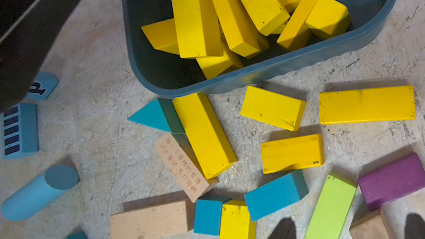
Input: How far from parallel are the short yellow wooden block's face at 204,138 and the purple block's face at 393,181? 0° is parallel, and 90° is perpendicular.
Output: 1 deg
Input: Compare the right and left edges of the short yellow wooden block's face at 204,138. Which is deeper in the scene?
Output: left
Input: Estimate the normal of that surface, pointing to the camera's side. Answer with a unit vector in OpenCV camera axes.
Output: x=-0.60, y=-0.06, z=-0.80
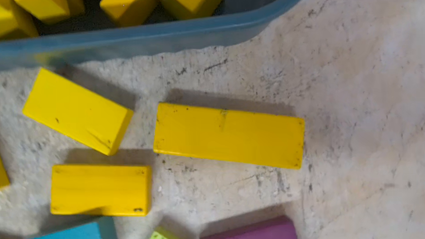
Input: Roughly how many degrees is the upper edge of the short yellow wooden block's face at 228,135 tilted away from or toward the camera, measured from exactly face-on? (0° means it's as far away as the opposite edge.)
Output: away by 2 deg
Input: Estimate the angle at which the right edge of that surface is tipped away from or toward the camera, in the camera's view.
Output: away by 4 deg
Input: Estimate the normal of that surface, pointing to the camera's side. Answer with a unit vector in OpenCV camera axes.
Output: x=0.01, y=-0.09, z=-1.00
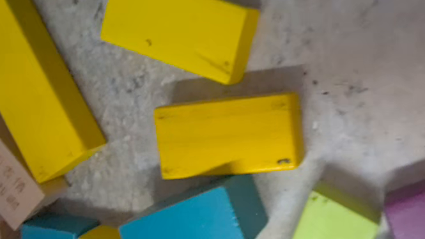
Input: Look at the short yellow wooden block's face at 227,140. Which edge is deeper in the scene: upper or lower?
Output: lower
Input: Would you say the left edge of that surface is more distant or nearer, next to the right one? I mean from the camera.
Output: more distant
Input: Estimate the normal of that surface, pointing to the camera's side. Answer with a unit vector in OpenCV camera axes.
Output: x=-0.43, y=0.16, z=-0.89
